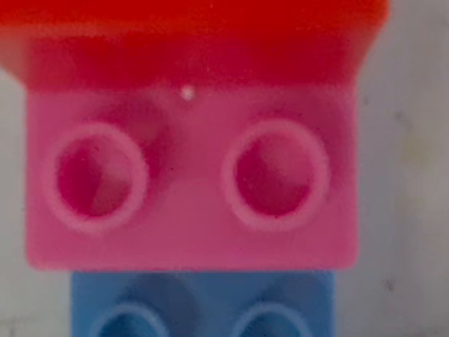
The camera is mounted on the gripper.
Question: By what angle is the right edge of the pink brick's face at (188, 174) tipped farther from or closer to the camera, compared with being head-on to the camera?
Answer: 7 degrees closer

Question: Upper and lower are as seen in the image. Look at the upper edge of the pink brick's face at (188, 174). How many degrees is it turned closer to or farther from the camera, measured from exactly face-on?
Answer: 4 degrees farther

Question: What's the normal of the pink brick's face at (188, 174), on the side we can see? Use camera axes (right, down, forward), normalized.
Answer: [-0.07, -0.08, -0.99]

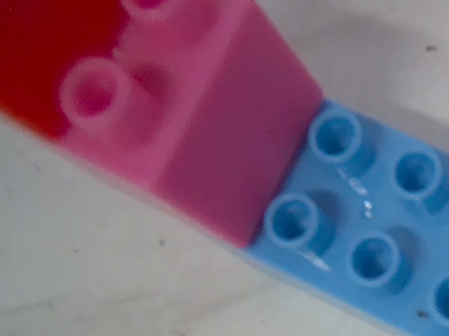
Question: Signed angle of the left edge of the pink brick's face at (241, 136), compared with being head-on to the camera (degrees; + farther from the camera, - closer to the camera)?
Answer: -43

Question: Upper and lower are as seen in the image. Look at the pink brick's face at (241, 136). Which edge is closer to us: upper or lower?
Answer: Upper

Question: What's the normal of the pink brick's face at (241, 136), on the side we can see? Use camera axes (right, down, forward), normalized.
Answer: [0.65, 0.25, -0.72]

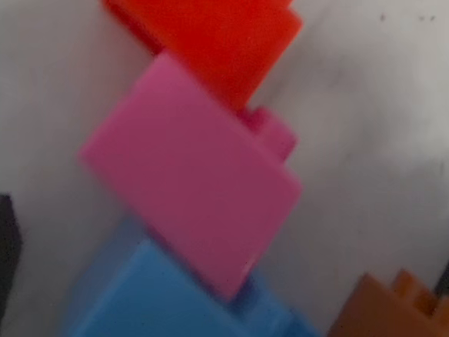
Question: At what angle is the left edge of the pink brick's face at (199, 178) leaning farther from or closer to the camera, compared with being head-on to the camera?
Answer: 6 degrees closer

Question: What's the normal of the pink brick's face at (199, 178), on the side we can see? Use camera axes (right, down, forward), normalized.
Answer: [0.15, 0.17, -0.97]

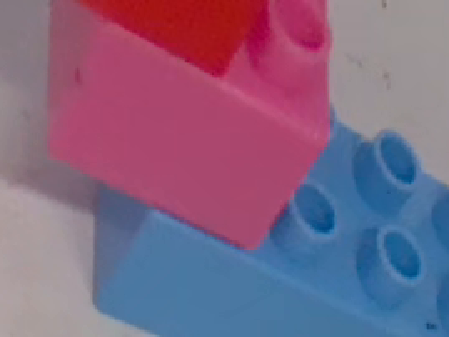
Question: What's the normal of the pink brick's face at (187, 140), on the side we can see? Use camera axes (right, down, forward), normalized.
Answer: [0.01, 0.69, -0.73]

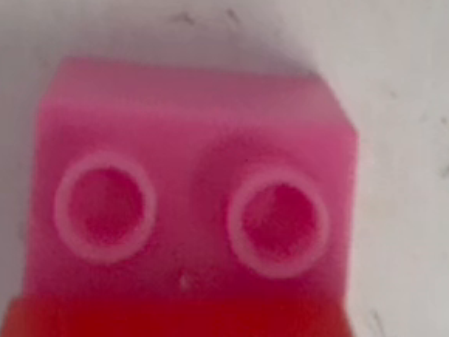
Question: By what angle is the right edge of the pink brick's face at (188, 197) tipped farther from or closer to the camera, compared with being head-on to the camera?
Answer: 2 degrees closer

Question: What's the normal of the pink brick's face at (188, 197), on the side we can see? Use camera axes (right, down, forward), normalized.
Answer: [0.01, 0.22, -0.98]

